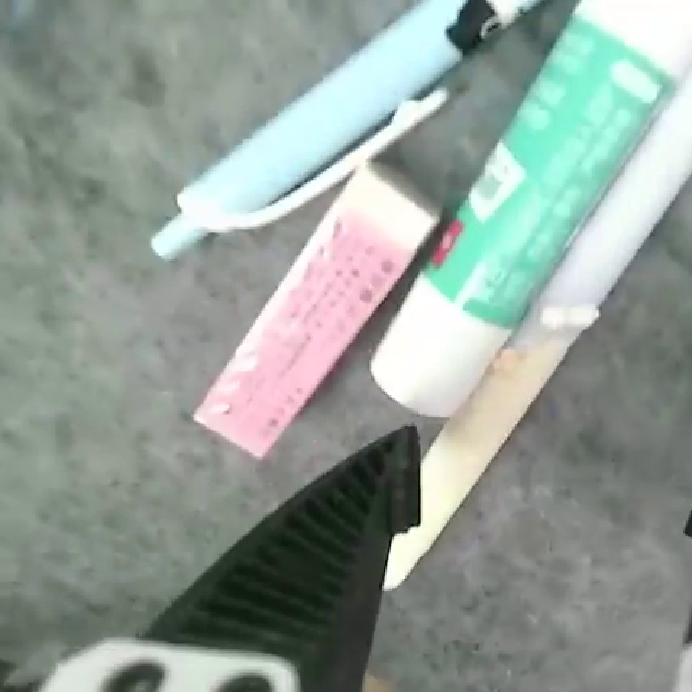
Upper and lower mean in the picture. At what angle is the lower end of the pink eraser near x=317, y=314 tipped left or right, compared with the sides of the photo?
33° left
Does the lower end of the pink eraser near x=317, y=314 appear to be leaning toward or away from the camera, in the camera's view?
away from the camera
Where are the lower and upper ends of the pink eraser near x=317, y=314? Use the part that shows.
x=231, y=443 and x=398, y=190
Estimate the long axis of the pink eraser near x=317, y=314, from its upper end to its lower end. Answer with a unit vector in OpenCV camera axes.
[-0.52, 0.77, 0.38]
